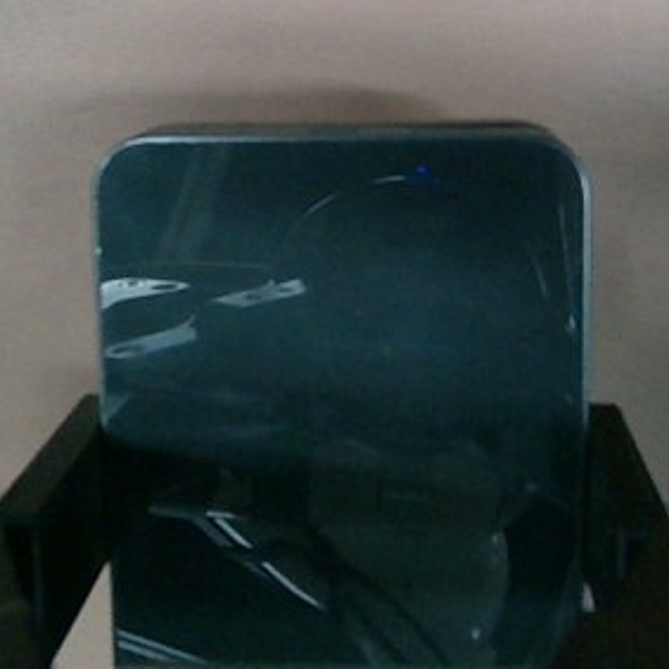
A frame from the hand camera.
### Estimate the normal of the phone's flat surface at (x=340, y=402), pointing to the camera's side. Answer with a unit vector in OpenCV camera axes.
[-0.11, 0.27, -0.95]

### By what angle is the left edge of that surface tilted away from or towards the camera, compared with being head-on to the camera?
6 degrees away.

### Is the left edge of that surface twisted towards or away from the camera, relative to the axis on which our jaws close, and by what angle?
2 degrees away.

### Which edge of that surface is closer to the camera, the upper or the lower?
Upper.

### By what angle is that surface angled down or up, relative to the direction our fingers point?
5 degrees up.

